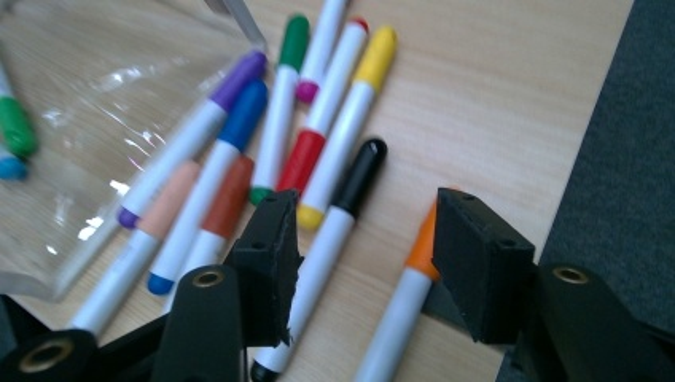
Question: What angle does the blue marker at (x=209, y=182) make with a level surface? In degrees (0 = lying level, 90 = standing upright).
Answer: 0°

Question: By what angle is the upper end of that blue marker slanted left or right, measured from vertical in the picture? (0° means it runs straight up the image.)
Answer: right by 28°

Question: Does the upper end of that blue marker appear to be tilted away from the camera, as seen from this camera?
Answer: yep

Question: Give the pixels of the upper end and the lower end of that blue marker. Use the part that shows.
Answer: (x=262, y=81) and (x=151, y=292)

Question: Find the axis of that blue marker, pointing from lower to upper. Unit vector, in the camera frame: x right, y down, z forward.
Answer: [0.36, -0.89, 0.29]

